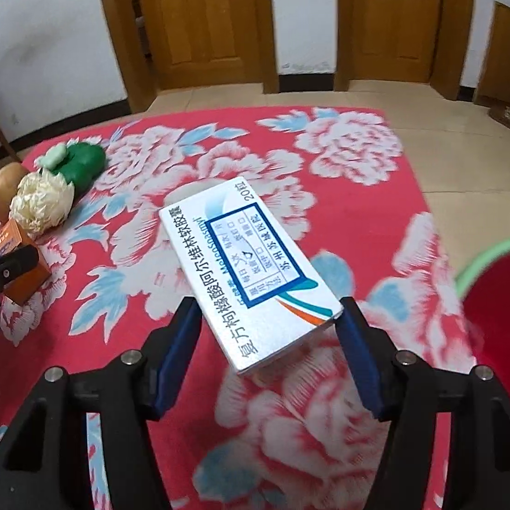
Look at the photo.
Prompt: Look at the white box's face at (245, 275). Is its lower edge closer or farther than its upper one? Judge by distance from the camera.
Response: Closer

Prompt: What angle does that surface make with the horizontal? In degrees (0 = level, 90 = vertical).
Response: 7°

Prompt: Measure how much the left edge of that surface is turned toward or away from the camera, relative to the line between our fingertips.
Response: Away from the camera by 1°

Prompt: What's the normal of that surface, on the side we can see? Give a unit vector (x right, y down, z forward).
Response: x=-0.05, y=-0.49, z=-0.87

